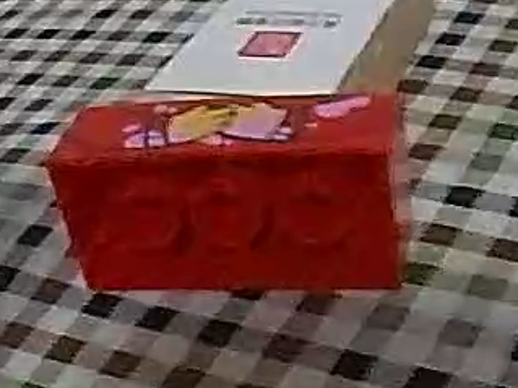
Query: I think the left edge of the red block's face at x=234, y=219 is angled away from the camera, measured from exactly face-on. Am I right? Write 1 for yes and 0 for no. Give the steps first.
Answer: Normal (right, down, forward): [-0.25, 0.55, -0.80]
Result: 1
